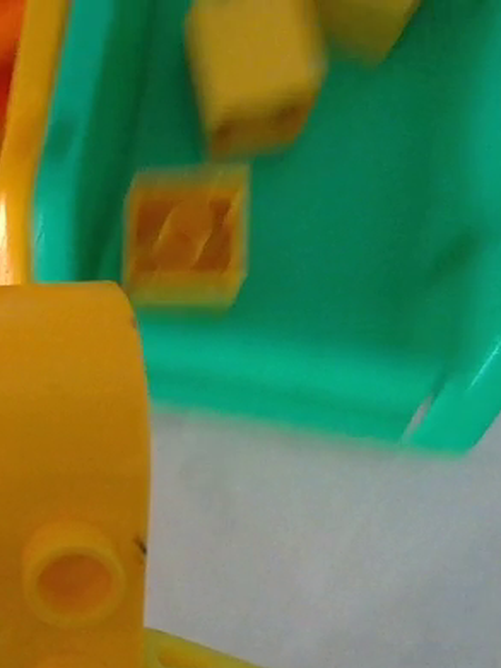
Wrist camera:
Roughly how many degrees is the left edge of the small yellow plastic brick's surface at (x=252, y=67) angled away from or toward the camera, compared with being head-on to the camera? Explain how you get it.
Normal (right, down, forward): (0.14, -0.20, -0.97)
Result: toward by 7 degrees
